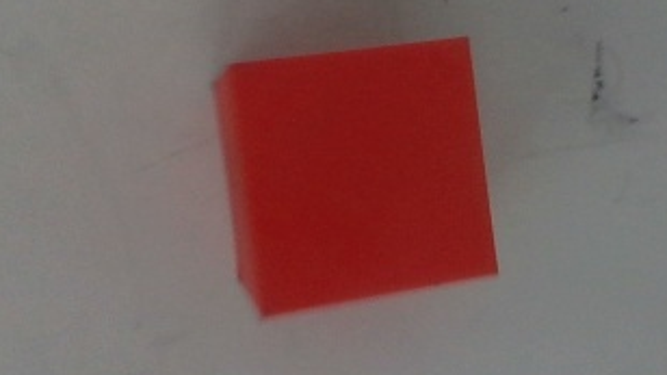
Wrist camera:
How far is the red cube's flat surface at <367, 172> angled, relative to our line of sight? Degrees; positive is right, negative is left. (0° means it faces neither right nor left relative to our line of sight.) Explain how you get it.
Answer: Normal (right, down, forward): [0.18, 0.00, -0.98]
Result: 12
